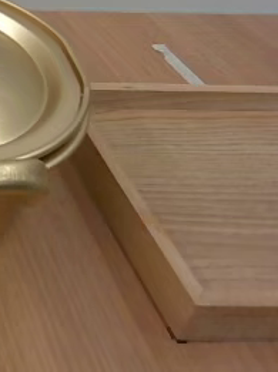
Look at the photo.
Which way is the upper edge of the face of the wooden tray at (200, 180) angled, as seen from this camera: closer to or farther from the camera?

farther

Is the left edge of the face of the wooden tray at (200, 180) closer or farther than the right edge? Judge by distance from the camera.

closer

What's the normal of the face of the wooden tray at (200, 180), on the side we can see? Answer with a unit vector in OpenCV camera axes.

(0.32, -0.72, -0.62)

